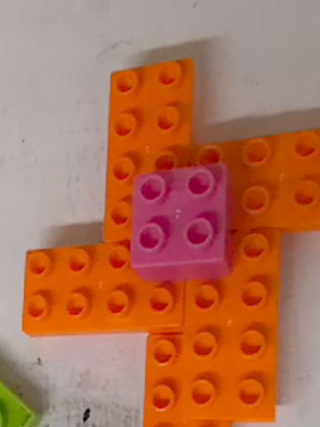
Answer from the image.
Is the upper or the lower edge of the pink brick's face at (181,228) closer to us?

The lower edge.

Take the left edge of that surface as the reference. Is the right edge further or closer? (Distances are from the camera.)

Closer.

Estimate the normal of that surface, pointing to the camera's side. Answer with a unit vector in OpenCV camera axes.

[-0.27, -0.38, -0.88]

